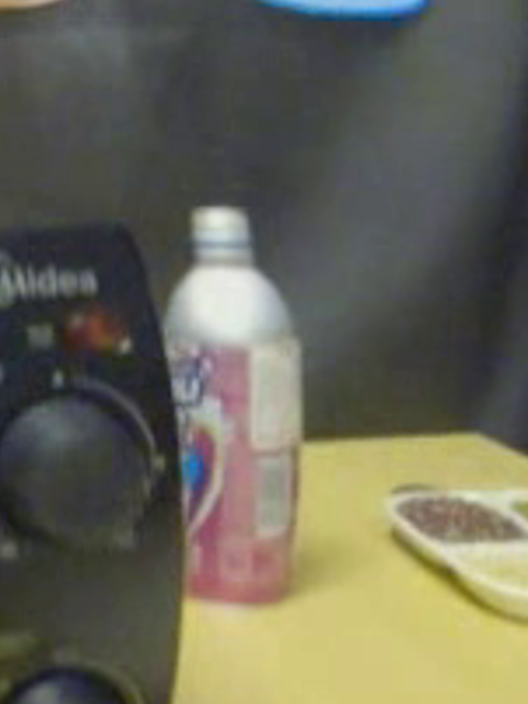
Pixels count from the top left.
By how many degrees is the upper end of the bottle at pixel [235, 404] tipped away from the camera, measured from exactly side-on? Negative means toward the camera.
-10
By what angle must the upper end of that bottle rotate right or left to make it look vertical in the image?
Turn it 3 degrees right.
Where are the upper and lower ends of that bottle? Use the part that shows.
[216, 208] and [237, 602]
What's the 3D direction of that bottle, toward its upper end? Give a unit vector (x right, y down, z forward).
(-0.02, -0.99, -0.12)
